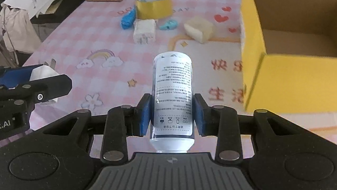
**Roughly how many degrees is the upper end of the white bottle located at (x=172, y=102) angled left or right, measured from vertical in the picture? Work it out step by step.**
Ends: upper (x=171, y=51); lower (x=173, y=152)
Result: Left by 1°.

